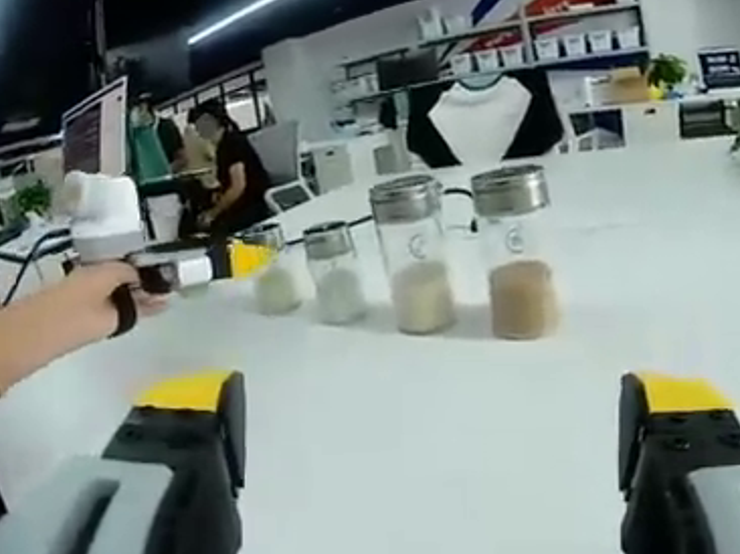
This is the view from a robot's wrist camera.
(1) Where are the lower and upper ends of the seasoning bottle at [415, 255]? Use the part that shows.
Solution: [433, 332] and [398, 178]
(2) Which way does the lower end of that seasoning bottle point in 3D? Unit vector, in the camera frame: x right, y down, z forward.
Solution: [0.24, 0.91, 0.34]
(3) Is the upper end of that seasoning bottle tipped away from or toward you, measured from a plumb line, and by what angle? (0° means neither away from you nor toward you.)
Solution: Away from me by 1°.
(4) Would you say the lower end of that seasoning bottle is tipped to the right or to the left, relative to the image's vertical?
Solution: To the right.
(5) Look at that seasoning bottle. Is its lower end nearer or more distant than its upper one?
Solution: More distant.
